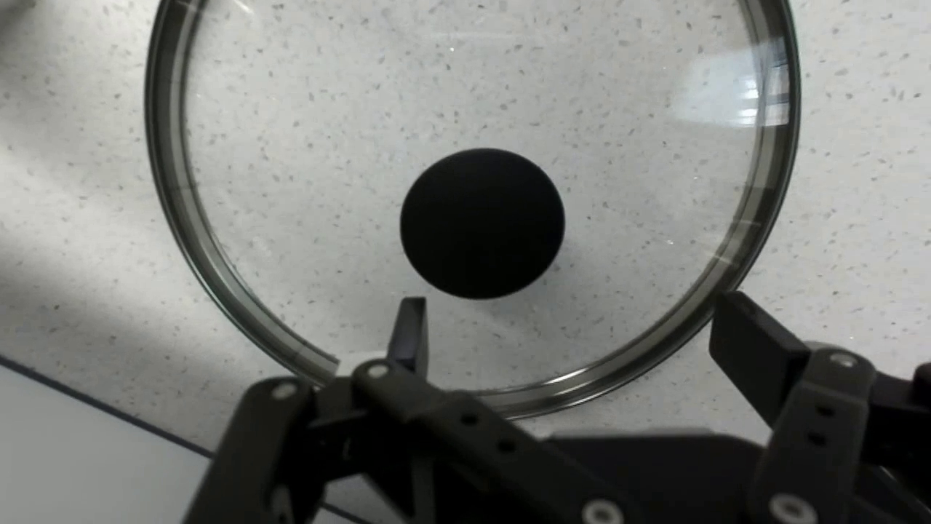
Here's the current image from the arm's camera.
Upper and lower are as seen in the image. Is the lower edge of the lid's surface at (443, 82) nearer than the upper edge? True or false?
false
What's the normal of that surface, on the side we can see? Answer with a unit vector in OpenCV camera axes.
(0.02, 0.46, -0.89)
